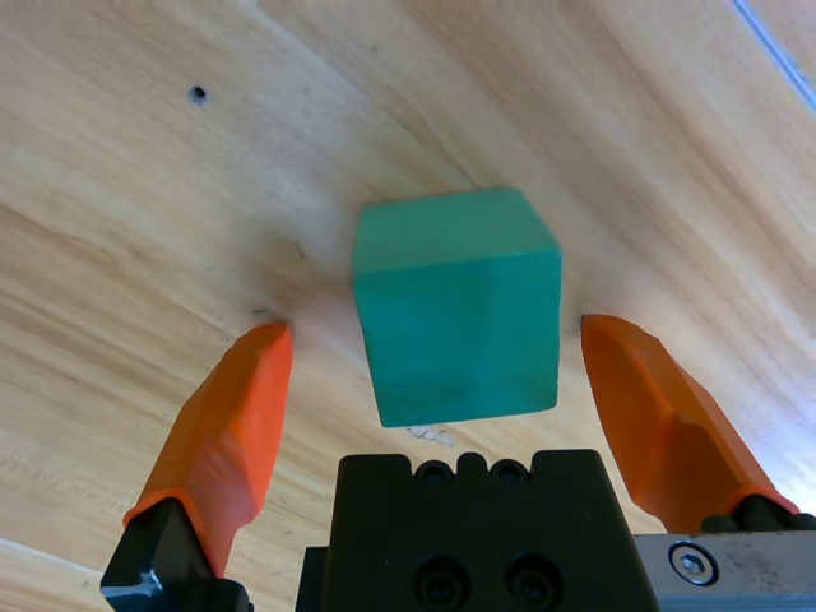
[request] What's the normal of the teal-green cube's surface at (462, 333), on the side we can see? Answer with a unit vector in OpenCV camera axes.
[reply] [0.03, 0.48, -0.88]
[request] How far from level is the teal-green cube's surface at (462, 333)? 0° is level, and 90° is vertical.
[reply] 2°.
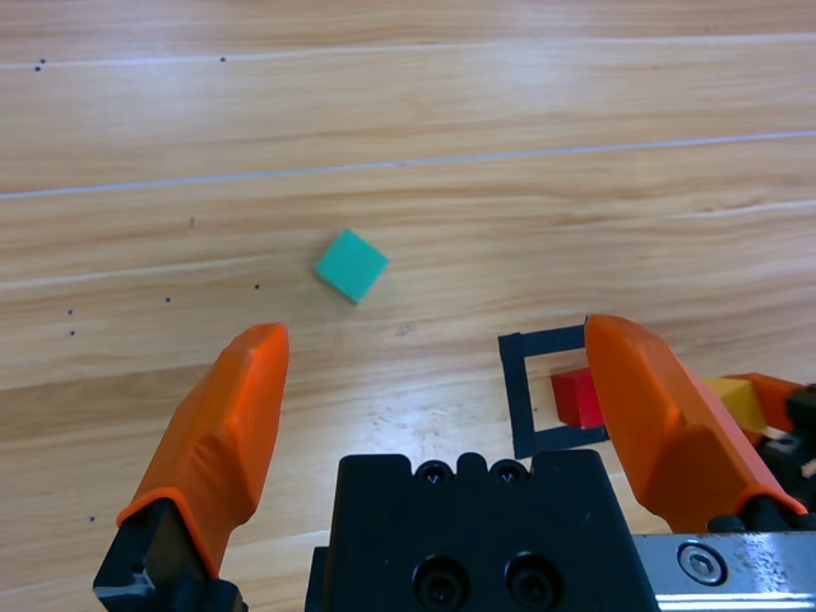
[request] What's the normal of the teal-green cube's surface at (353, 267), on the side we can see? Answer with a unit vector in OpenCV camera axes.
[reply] [0.16, -0.09, -0.98]
